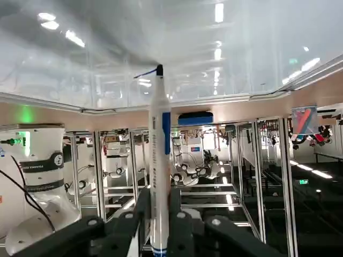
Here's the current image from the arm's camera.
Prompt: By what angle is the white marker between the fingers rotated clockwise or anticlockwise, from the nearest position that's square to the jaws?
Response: clockwise by 1 deg

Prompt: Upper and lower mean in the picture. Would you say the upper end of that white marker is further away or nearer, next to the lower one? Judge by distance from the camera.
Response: nearer

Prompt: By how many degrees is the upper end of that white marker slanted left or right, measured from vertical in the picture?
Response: 0 deg

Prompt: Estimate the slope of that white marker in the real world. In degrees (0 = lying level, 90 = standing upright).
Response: 82 deg

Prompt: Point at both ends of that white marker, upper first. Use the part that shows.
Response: (160, 65) and (159, 256)

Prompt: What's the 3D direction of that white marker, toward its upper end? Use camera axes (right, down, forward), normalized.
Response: x=0.01, y=-1.00, z=-0.07

